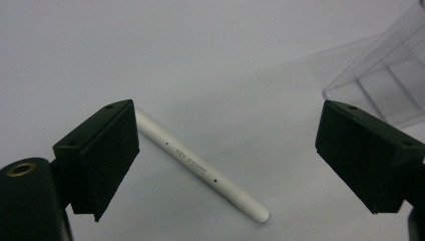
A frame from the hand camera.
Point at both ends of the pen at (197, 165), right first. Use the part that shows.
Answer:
(267, 219) and (131, 114)
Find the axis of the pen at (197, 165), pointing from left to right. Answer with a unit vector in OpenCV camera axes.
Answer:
[0.80, 0.57, -0.20]
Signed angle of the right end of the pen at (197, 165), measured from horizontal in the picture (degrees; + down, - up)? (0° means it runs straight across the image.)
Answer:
38
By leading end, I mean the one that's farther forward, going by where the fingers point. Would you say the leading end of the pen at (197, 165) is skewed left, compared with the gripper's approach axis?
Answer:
yes
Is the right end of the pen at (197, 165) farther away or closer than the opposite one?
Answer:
closer
